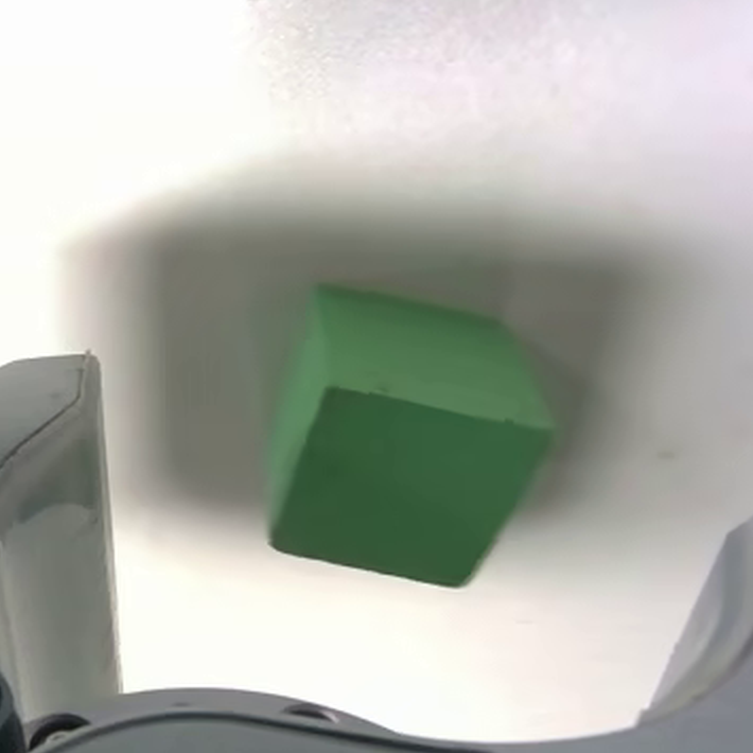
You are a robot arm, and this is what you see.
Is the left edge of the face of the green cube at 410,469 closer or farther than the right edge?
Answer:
closer
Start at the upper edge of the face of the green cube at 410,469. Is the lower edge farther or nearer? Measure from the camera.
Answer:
farther
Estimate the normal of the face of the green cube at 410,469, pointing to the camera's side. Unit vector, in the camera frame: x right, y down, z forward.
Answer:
x=0.11, y=0.50, z=-0.86
